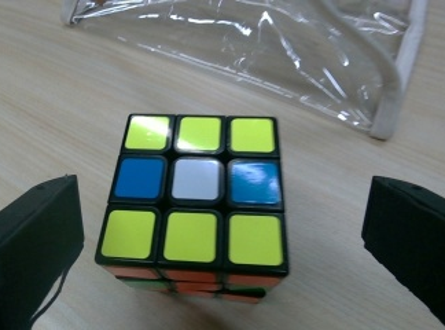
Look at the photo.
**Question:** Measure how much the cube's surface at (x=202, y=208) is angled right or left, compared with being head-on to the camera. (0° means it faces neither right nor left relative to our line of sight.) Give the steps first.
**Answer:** Normal (right, down, forward): (0.01, -0.49, -0.87)
Result: 3° left

